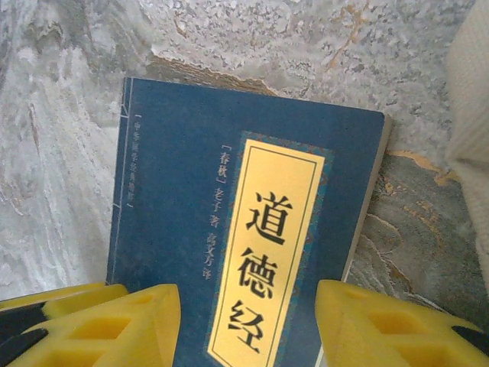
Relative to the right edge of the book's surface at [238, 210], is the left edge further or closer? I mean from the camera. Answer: further
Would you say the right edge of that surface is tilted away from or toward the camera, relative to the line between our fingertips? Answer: toward the camera
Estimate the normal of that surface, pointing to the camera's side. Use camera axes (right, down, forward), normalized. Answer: x=-0.61, y=0.05, z=-0.79
